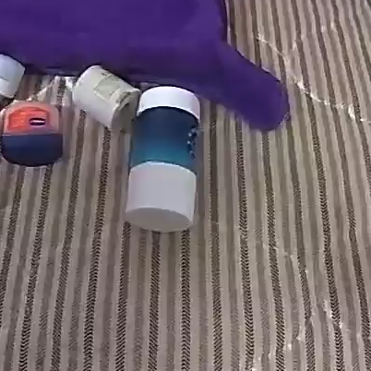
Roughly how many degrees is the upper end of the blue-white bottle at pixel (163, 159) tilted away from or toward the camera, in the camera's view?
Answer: 26° away from the camera
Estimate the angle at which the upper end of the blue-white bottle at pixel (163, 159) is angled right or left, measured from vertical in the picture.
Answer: 4° right
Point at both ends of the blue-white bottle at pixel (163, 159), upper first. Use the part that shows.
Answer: (168, 86) and (158, 232)
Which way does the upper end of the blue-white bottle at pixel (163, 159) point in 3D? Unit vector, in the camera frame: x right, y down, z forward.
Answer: [0.04, -0.92, 0.39]
